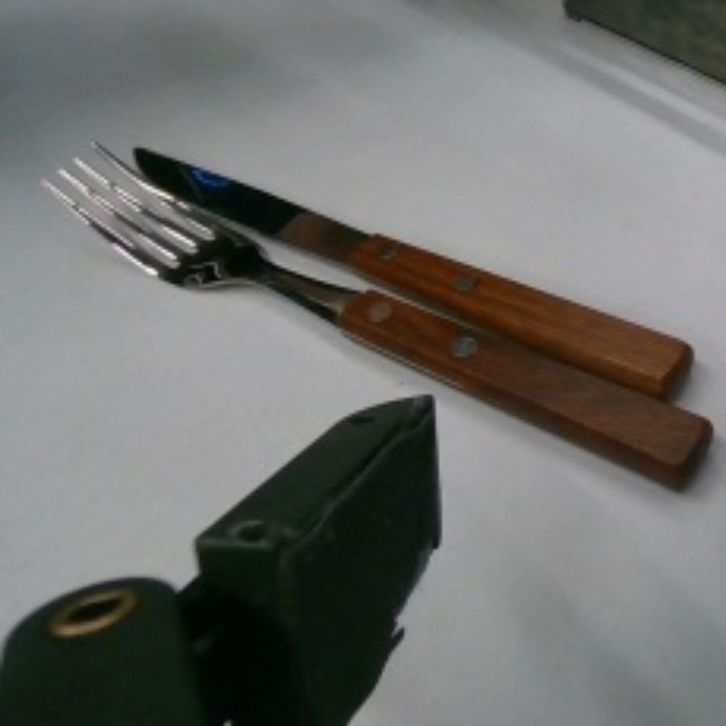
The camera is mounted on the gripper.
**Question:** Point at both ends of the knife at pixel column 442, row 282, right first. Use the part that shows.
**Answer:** column 685, row 377 and column 131, row 161

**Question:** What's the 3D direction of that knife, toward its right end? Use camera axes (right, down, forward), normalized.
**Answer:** [0.66, 0.34, -0.67]

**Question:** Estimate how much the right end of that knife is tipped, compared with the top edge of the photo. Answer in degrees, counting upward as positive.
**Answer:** -21

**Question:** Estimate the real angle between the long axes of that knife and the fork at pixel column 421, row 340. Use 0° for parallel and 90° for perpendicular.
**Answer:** 1°

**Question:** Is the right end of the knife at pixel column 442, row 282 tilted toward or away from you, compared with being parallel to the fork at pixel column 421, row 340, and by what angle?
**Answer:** 0°

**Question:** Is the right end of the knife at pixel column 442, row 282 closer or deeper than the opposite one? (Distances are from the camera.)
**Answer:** closer

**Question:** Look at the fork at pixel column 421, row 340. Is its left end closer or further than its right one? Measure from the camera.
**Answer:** further

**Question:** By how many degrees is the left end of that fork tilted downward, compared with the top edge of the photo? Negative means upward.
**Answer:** -22

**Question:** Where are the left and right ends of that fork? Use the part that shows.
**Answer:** column 44, row 184 and column 703, row 456

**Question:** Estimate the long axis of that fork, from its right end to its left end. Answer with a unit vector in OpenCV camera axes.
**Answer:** [-0.67, -0.32, 0.66]

